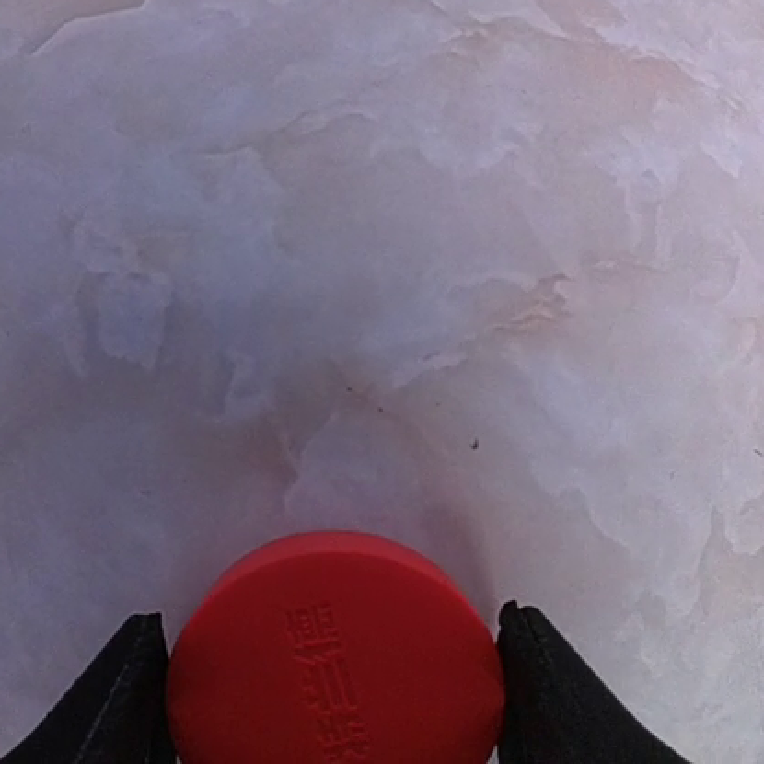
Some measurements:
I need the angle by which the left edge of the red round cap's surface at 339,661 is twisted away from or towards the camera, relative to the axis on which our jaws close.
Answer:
2 degrees towards
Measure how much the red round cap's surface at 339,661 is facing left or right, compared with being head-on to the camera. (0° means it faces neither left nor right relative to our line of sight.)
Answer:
3 degrees right
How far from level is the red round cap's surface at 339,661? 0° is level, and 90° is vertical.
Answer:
4 degrees
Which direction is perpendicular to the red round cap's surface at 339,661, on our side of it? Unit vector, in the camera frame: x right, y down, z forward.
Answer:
x=0.11, y=-0.16, z=-0.98
